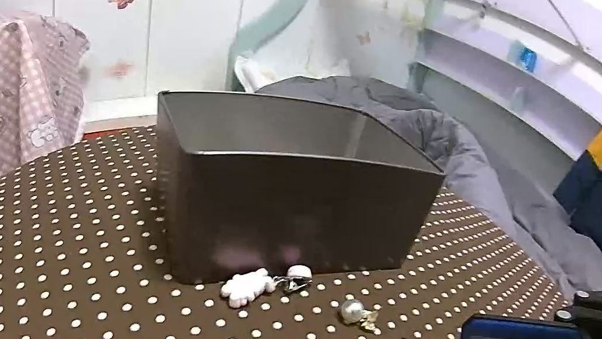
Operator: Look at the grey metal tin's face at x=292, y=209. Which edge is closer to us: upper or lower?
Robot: upper
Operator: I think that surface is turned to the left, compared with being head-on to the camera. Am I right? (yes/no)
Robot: no
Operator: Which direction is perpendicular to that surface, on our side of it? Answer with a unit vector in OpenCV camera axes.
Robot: (0.41, 0.46, -0.79)
